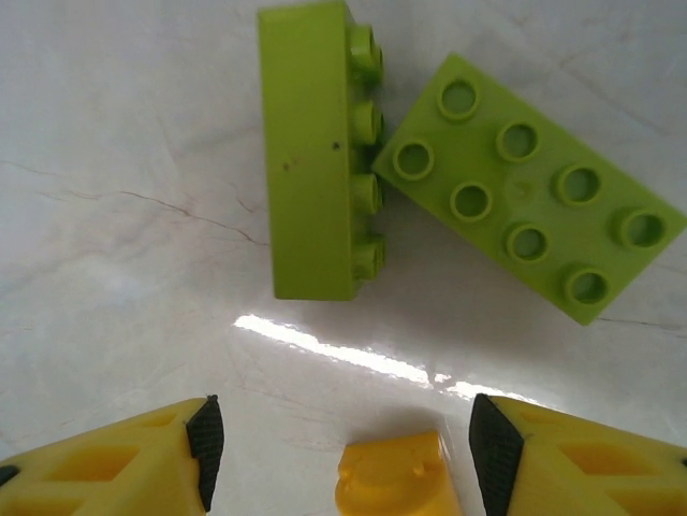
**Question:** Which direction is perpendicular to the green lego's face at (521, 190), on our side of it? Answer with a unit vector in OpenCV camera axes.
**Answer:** (-0.21, 0.19, -0.96)

